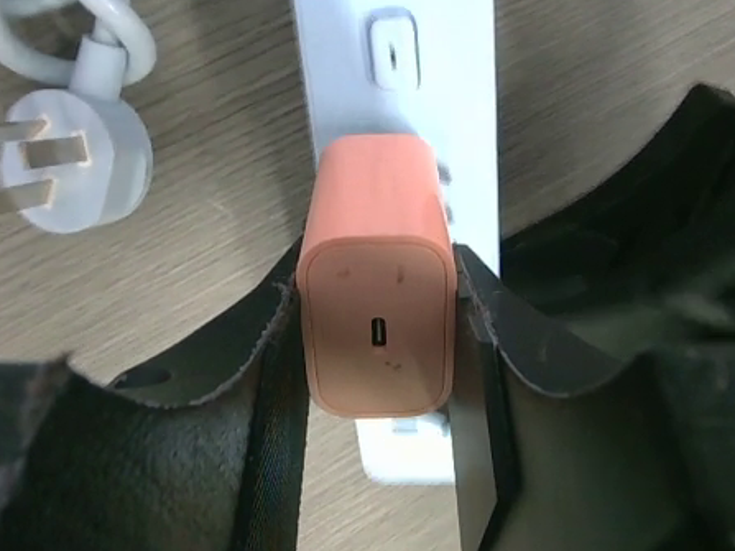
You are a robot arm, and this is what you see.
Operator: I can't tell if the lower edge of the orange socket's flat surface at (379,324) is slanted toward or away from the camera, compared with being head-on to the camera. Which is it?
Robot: Away from the camera
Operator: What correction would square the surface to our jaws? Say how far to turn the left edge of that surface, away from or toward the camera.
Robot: 0 deg
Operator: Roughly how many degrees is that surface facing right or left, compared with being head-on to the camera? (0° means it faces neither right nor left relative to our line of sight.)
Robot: 1 deg left
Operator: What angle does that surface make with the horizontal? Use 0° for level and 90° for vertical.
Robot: 23 deg
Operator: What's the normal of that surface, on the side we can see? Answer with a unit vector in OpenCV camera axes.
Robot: x=-0.03, y=0.49, z=-0.87
